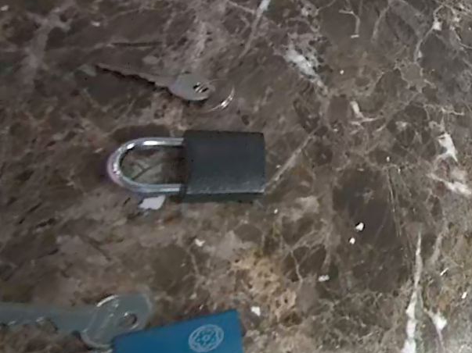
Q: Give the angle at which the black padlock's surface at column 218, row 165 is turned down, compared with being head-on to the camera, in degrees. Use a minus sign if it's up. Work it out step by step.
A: Normal (right, down, forward): (0.16, -0.44, -0.89)
Result: -27
